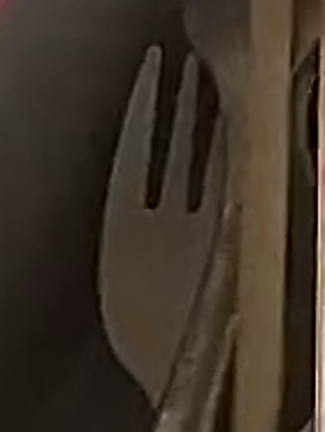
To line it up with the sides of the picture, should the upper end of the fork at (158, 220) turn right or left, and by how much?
Turn it 7° left.
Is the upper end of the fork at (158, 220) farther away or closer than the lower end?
Farther away.
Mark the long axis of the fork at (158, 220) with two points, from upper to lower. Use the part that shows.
(181, 46) and (137, 394)
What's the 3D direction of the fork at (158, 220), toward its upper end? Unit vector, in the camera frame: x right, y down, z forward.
x=0.13, y=-0.98, z=0.16
